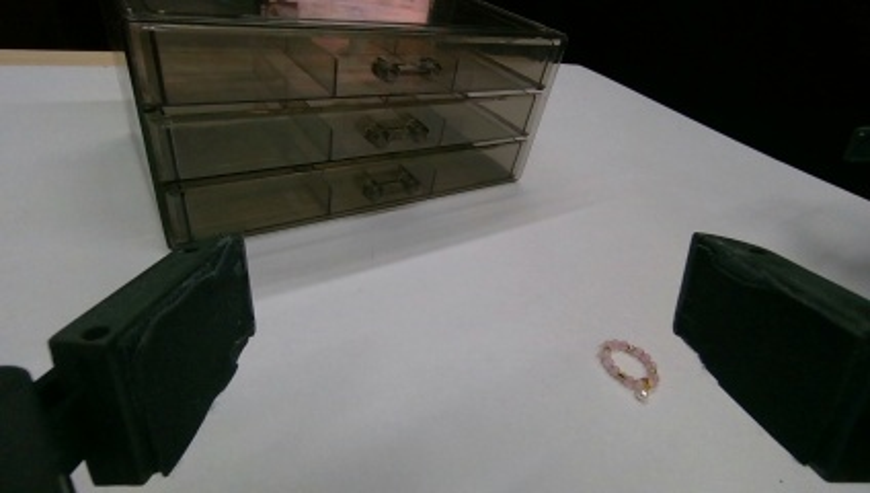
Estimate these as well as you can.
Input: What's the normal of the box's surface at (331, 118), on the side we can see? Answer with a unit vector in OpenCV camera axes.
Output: [0.56, 0.57, -0.60]
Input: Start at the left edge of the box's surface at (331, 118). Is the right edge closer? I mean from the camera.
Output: no
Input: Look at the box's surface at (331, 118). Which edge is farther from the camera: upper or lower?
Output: the lower edge
